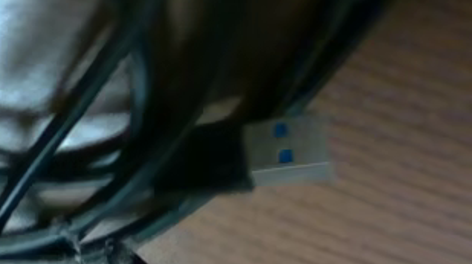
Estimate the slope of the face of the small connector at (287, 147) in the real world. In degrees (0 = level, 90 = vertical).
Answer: 56°
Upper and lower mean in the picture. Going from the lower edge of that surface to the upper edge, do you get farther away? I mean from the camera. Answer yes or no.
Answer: yes
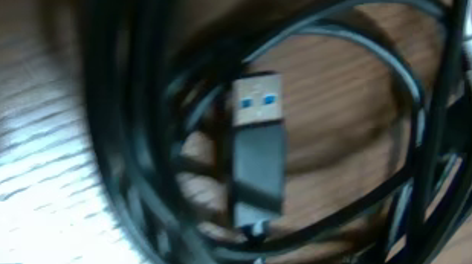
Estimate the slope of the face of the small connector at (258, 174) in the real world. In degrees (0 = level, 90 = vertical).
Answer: 4°
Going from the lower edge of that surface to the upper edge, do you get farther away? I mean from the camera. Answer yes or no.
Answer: no
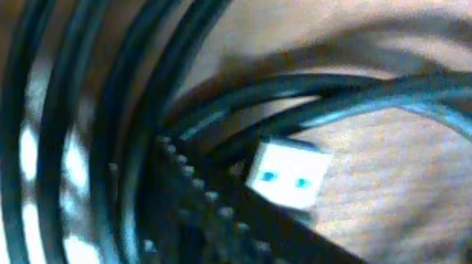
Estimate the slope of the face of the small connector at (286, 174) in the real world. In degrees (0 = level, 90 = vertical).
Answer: 2°
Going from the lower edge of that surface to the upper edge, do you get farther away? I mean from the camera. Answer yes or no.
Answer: no
